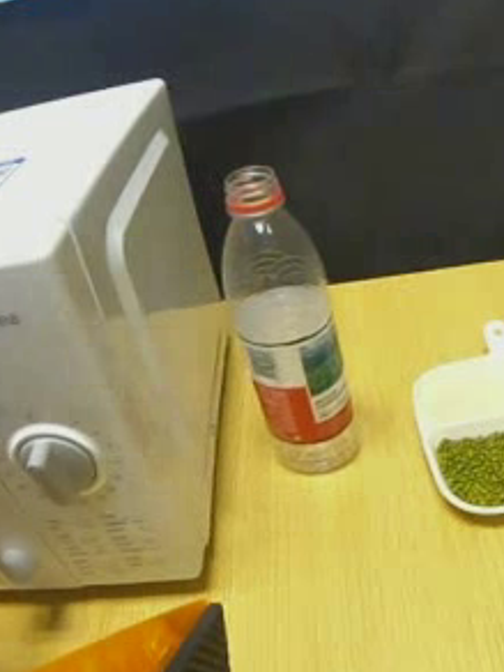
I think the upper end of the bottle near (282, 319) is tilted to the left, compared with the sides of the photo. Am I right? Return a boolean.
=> True
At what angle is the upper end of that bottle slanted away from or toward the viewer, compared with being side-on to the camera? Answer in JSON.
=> {"direction": "toward", "degrees": 24}
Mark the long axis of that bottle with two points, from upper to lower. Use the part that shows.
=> (243, 167) and (325, 470)
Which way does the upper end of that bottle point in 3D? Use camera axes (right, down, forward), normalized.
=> (-0.23, -0.89, -0.40)
